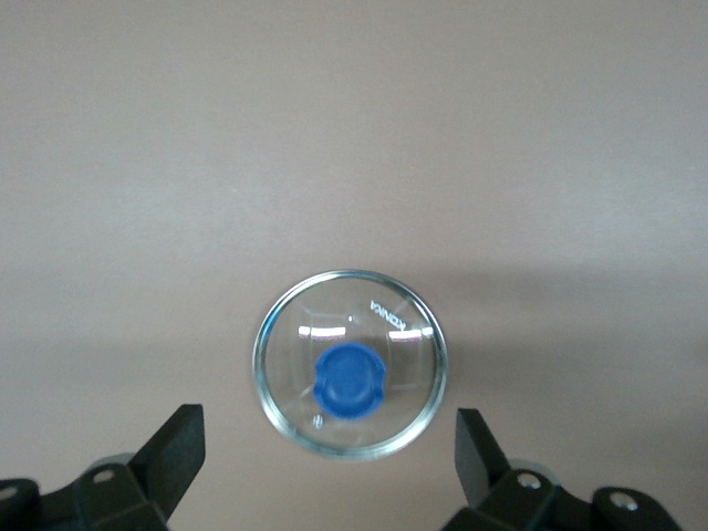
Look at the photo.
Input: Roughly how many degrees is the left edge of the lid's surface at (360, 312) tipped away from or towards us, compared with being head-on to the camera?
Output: 1 deg away from us
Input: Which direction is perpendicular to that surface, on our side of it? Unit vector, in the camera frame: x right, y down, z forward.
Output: (-0.03, 0.04, -1.00)
